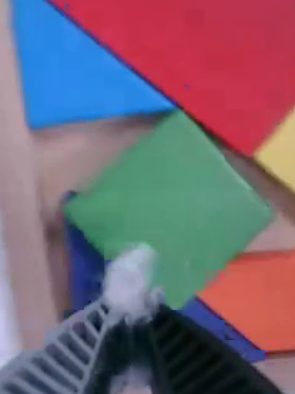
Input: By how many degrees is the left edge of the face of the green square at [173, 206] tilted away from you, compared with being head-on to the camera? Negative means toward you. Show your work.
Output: Normal (right, down, forward): (-0.06, 0.19, -0.98)
Result: 1
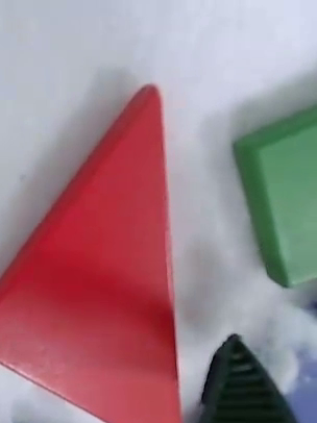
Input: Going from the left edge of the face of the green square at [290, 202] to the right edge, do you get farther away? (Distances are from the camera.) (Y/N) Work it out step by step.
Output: Normal (right, down, forward): (0.32, 0.26, -0.91)
Result: Y
